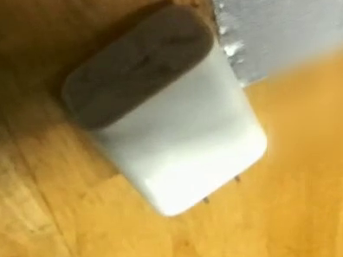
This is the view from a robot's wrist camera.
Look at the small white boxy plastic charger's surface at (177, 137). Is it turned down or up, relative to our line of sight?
down
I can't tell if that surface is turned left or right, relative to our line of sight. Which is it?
right
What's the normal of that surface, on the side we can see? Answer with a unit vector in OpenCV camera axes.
[0.36, 0.55, -0.75]
